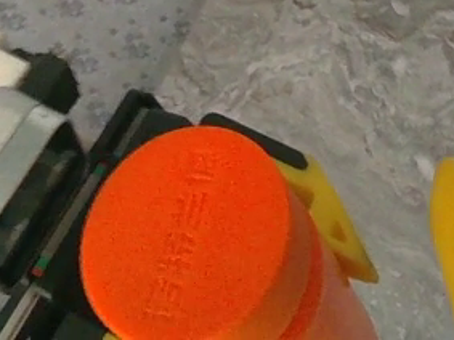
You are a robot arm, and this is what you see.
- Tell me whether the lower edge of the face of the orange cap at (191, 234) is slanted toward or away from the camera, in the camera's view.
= Toward the camera.
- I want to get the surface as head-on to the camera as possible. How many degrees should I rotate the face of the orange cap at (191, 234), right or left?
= Turn it right by 17°.
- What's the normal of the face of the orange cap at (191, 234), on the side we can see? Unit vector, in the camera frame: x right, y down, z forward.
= [-0.23, -0.42, -0.88]
